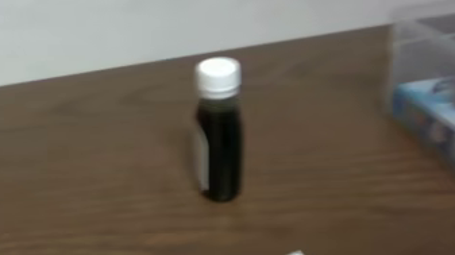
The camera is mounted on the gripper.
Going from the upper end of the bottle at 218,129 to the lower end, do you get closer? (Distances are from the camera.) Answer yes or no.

No

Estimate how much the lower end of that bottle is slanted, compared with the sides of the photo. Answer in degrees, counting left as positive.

-2

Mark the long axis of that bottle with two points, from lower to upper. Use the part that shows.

220,201 and 216,58

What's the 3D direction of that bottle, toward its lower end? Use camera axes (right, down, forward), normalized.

x=0.02, y=0.90, z=0.44

